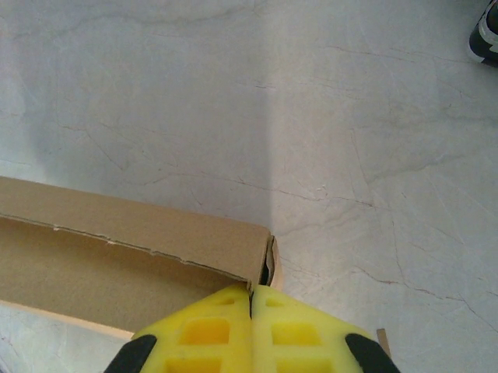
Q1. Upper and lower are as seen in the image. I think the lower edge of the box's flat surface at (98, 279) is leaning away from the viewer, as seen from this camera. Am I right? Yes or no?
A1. no

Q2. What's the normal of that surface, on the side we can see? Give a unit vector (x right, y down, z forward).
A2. x=-0.03, y=-0.53, z=-0.84

